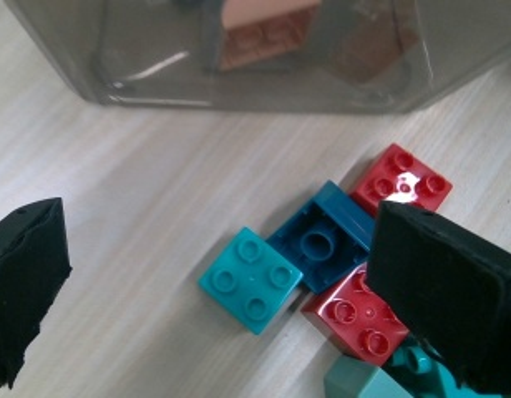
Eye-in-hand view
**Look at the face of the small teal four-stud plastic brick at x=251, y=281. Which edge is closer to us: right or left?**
the left edge

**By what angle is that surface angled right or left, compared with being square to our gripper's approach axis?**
left by 2 deg

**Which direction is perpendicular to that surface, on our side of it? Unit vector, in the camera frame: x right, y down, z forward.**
x=0.16, y=-0.25, z=-0.95

